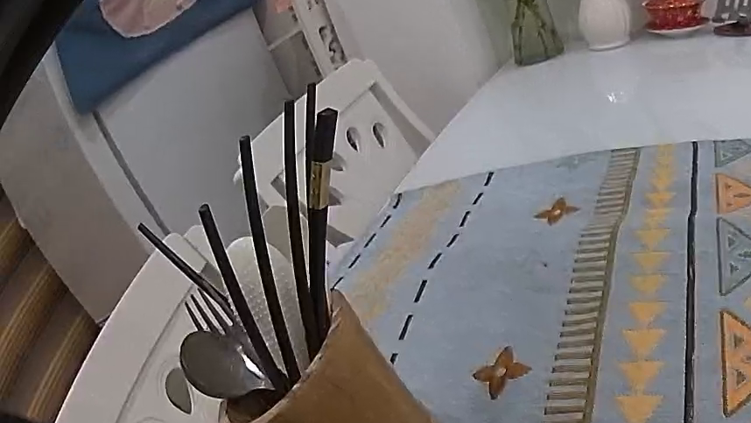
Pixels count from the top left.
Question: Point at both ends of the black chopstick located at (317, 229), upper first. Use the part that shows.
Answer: (324, 109) and (323, 349)

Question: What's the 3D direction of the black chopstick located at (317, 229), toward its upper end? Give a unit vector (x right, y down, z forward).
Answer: x=0.02, y=-0.89, z=-0.46

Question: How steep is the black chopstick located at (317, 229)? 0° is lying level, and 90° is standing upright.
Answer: 60°

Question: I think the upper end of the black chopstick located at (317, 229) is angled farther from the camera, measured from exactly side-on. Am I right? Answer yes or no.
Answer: No

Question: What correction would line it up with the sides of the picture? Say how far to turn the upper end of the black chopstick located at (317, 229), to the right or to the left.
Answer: 0°

